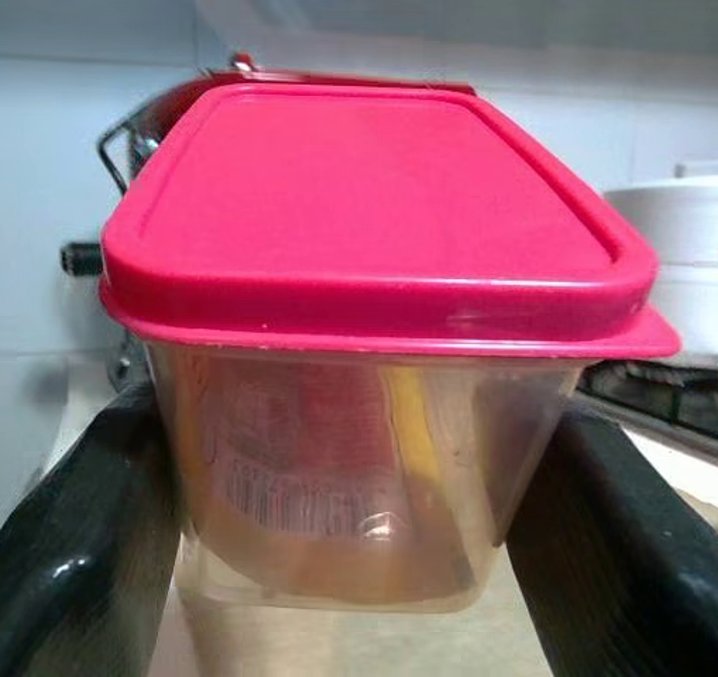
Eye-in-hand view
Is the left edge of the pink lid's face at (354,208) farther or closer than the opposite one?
Closer

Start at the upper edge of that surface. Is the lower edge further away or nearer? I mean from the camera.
Nearer

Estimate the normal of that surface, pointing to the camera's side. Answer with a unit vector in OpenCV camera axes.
[0.09, -0.82, -0.56]

